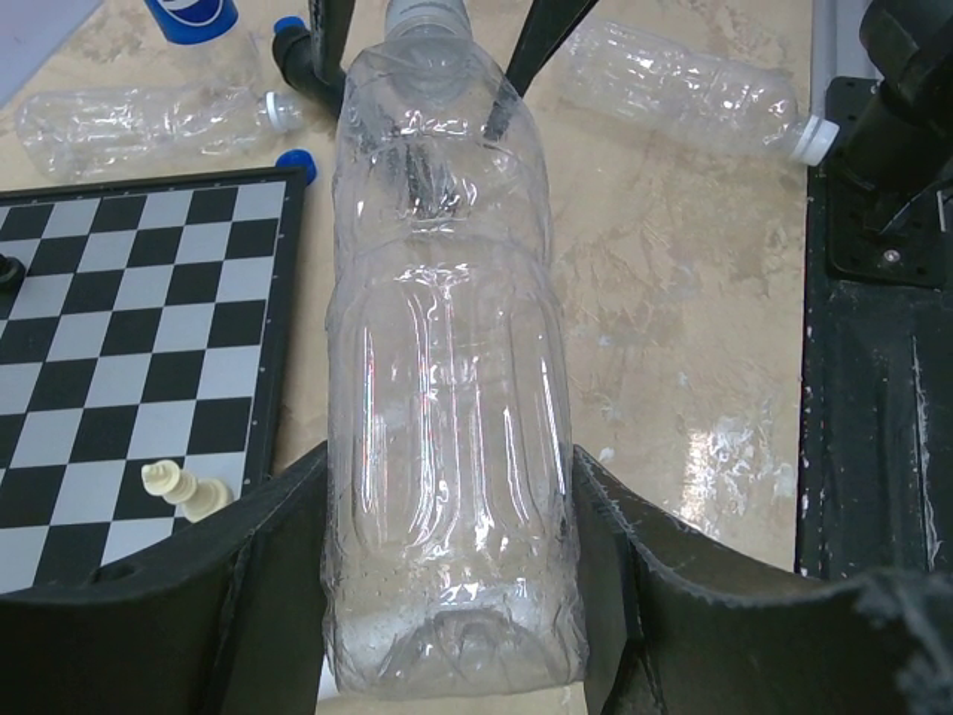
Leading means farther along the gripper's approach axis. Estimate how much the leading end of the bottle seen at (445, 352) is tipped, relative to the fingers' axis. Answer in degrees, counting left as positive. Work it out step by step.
Ends: upper (435, 0); lower (456, 697)
Axis, lower to upper (right, down, forward): x=-0.05, y=-0.92, z=0.39
Fingers: x=0.00, y=-0.74, z=0.67
Result: 3
